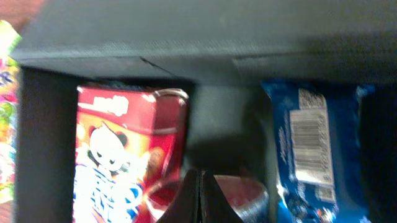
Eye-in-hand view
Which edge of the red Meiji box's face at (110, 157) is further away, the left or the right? left
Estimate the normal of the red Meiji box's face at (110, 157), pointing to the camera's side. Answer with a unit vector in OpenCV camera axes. [-0.36, 0.01, -0.93]
